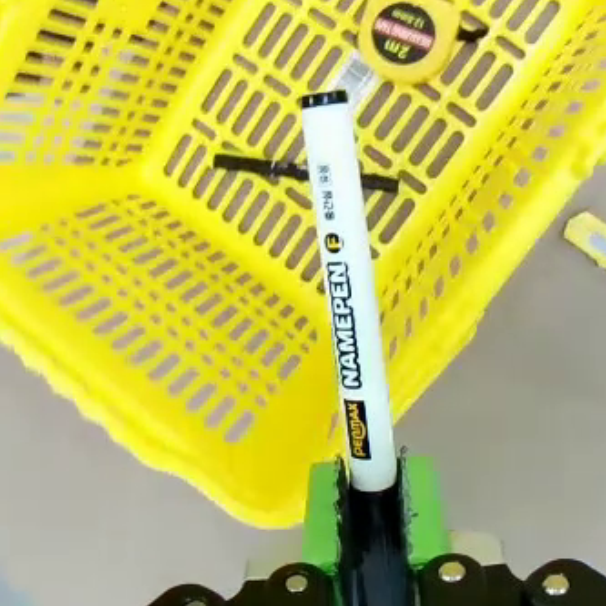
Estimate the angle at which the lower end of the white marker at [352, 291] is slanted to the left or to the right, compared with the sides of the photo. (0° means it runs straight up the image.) To the right by 8 degrees
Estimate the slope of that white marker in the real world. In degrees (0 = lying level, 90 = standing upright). 3 degrees
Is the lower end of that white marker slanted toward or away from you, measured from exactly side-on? Away from me
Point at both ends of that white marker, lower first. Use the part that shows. [377, 491] and [325, 92]
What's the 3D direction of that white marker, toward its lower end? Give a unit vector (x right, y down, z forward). [0.15, 0.95, 0.26]
